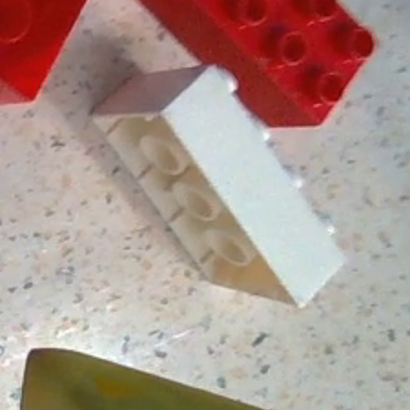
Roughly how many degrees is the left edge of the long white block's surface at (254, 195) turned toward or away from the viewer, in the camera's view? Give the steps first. Normal (right, down, forward): x=0.61, y=0.10, z=-0.78
Result: Toward by 41°.
